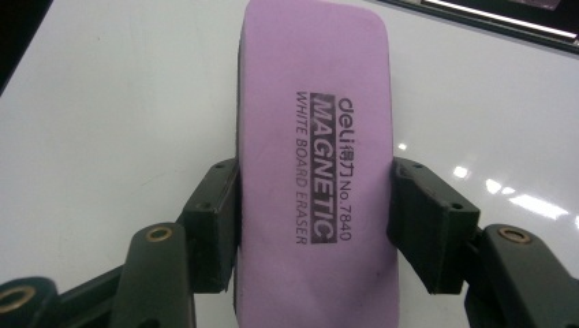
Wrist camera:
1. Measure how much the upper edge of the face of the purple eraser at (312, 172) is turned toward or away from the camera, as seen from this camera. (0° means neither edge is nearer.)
2 degrees away from the camera
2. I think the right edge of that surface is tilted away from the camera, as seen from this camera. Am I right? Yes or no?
yes
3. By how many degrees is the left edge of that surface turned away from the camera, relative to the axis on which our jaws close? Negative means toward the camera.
-8
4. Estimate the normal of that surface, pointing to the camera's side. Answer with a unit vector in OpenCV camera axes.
[0.15, -0.06, -0.99]
